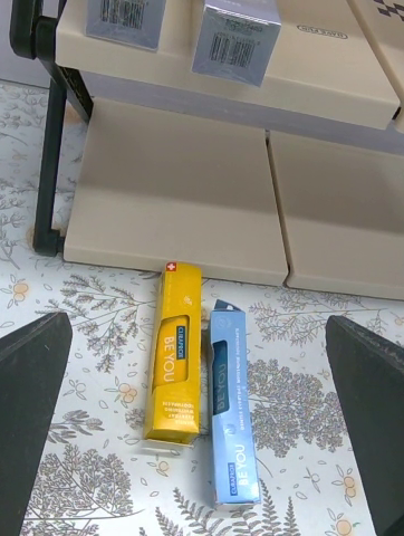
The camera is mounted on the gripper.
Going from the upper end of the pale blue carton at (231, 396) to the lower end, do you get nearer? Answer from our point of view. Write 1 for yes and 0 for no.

1

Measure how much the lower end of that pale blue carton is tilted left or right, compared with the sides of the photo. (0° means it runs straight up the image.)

3 deg right

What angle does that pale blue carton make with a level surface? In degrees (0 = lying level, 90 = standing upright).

1 deg

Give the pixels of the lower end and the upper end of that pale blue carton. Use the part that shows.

(237, 503) and (225, 300)

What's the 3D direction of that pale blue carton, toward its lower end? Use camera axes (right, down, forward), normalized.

[0.02, 0.81, -0.59]

